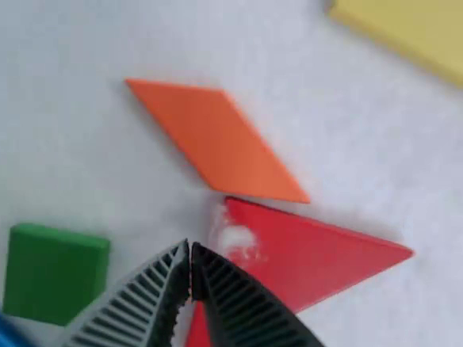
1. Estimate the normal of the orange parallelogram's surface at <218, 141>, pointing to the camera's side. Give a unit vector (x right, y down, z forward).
[0.02, 0.07, -1.00]
